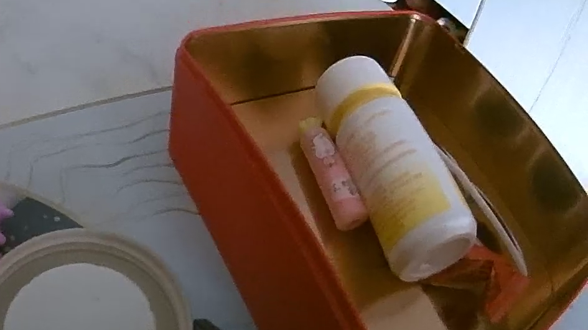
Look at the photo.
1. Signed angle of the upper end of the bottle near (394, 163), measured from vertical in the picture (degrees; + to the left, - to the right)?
29
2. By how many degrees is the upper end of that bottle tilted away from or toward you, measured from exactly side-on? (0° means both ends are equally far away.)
away by 31 degrees
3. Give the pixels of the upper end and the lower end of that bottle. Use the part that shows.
(333, 64) and (444, 268)
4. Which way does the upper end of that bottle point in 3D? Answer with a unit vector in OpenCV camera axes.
[-0.33, -0.75, 0.57]
